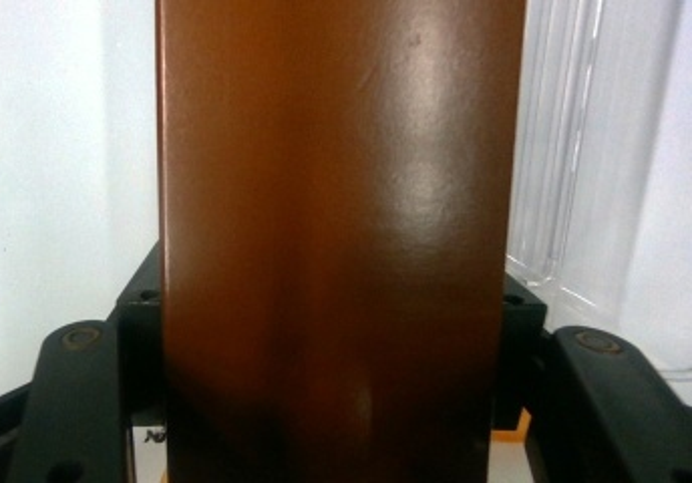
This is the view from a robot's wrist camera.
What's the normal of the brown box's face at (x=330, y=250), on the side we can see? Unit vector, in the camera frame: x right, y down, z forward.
x=0.15, y=0.19, z=-0.97
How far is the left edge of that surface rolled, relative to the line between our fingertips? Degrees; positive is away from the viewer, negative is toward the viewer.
2
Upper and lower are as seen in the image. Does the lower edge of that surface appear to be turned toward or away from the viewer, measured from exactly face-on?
Away
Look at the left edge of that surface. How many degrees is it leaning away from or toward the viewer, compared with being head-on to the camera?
Toward by 7°
